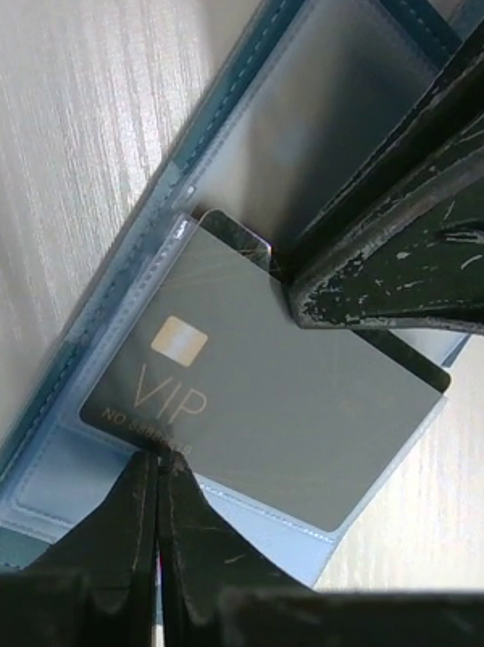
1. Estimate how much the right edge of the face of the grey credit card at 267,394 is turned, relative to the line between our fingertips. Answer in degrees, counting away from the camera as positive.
18
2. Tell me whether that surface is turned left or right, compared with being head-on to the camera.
Right.
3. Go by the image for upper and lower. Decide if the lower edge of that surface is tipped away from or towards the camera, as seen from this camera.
Away.
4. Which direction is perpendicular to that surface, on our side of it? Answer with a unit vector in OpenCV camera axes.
x=0.42, y=0.30, z=-0.86
